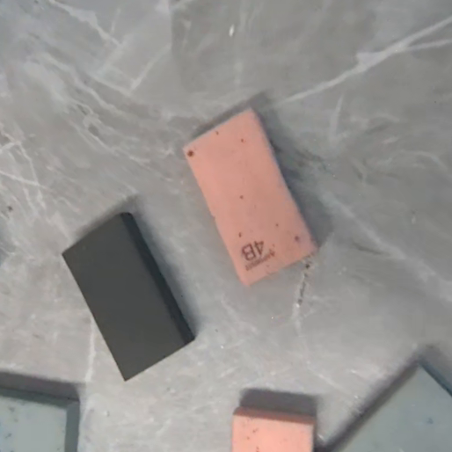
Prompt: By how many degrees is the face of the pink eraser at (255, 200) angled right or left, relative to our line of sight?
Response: 11 degrees left

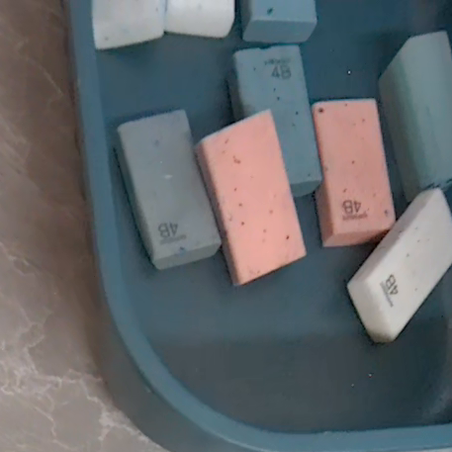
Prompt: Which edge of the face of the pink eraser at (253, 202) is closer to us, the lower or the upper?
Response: the lower edge

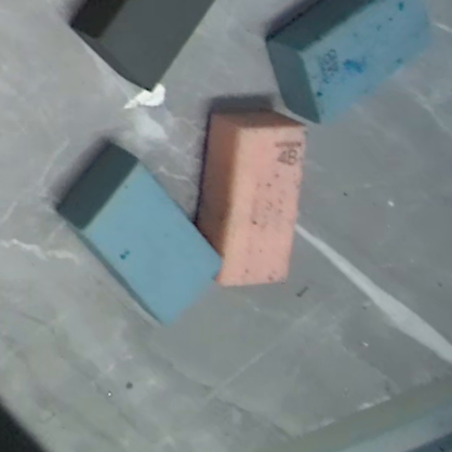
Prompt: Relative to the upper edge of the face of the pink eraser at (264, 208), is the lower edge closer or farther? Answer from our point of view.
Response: farther

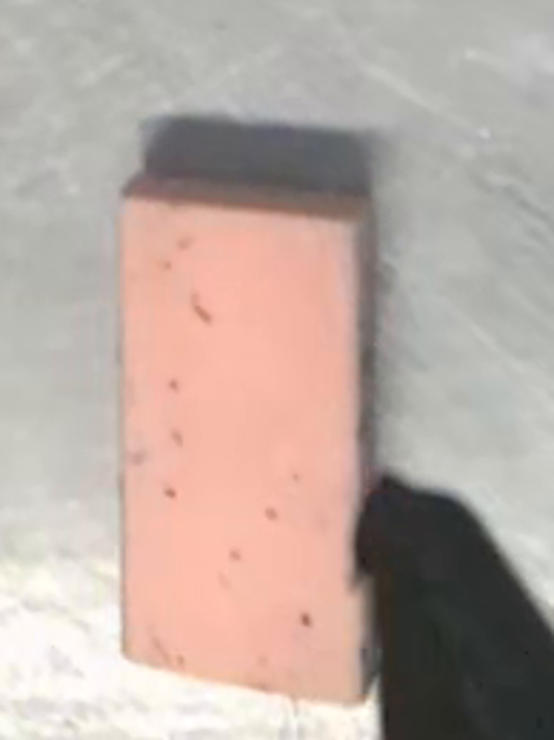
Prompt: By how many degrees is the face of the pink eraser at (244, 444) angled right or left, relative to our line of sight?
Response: 14 degrees left

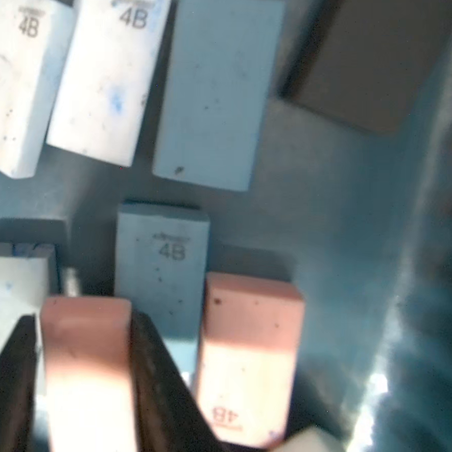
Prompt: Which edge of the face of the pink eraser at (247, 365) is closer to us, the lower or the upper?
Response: the upper edge

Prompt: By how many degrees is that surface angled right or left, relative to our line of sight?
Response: 13 degrees right

